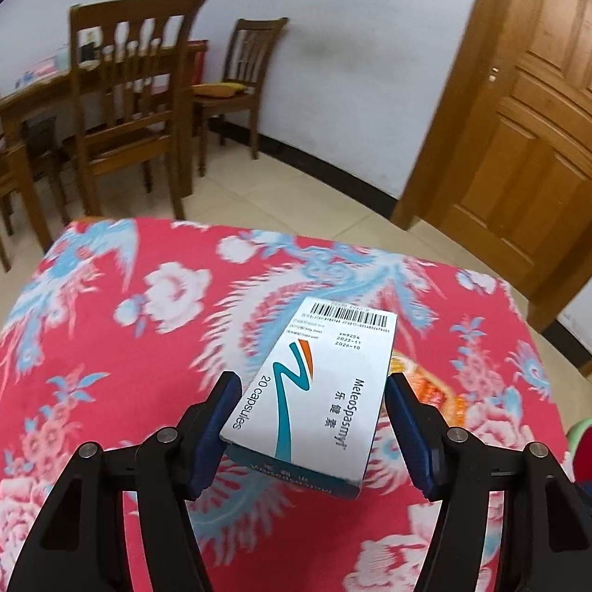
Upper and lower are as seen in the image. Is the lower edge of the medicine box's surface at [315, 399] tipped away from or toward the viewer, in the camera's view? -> toward the viewer
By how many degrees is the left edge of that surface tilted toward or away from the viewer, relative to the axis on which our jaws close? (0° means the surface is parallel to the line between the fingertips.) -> 2° toward the viewer
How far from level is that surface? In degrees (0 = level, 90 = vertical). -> 16°
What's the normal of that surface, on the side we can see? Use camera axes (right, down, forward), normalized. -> (0.01, -0.82, -0.58)
